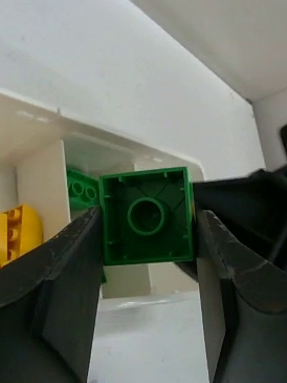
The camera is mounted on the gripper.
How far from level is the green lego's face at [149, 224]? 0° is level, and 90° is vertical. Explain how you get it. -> Normal (right, down, forward): [-0.18, -0.11, -0.98]
Up: [0.76, -0.30, -0.58]
Result: 63°
